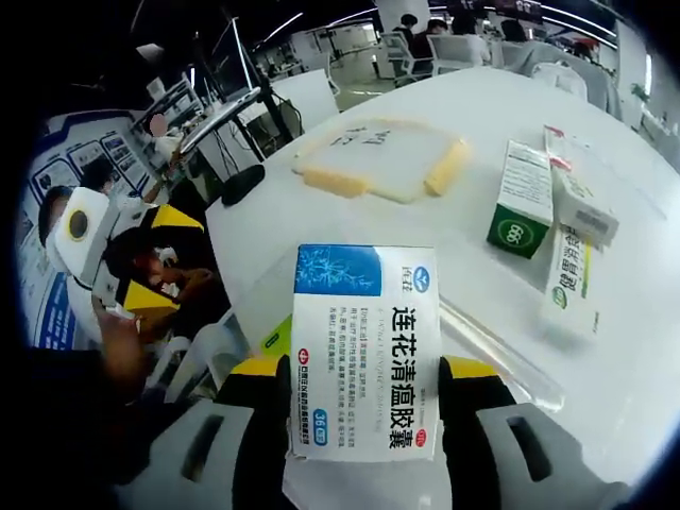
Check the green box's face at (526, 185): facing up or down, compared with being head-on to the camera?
up
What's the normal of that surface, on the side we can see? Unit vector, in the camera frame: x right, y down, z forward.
(-0.32, -0.54, -0.78)
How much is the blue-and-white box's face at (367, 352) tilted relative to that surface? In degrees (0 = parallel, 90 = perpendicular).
18 deg
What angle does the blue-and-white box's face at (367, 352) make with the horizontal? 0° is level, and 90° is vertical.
19 deg
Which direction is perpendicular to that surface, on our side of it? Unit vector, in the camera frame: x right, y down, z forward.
(-0.08, -0.38, -0.92)
